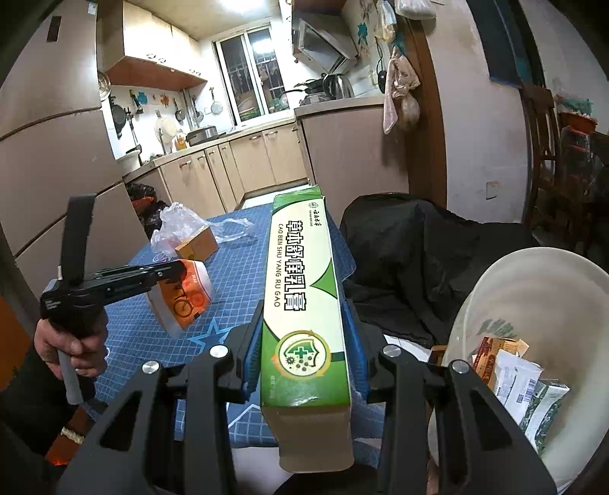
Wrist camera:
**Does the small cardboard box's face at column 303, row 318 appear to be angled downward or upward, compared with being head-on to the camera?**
Up

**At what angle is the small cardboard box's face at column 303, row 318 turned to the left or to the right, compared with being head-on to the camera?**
Left by 5°

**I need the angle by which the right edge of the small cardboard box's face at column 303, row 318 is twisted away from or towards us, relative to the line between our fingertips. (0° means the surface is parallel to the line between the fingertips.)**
Towards by 4°

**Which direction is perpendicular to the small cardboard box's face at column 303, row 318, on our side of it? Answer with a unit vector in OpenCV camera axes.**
(-0.07, -0.69, -0.72)

